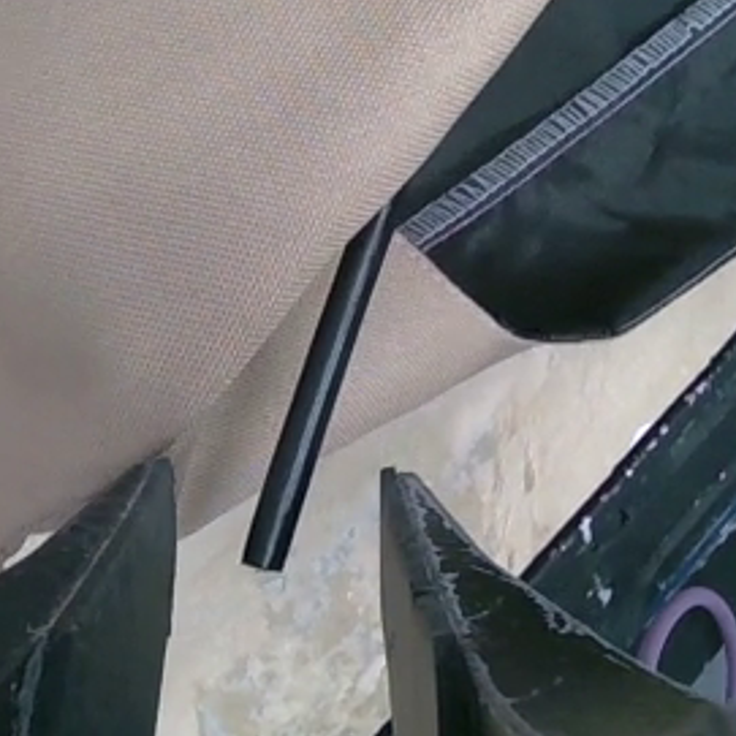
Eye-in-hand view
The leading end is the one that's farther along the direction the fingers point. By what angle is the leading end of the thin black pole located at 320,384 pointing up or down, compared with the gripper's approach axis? 37 deg up
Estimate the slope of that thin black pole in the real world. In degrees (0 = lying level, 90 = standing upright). 4 deg
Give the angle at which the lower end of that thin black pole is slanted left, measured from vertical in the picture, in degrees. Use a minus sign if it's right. 19
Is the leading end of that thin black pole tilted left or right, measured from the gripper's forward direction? right
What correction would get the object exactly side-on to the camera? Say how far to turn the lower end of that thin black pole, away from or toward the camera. turn it 1 deg away from the camera
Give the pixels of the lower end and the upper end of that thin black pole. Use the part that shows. 257,567 and 381,204
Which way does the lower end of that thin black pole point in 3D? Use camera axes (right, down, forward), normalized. (-0.32, 0.95, -0.05)
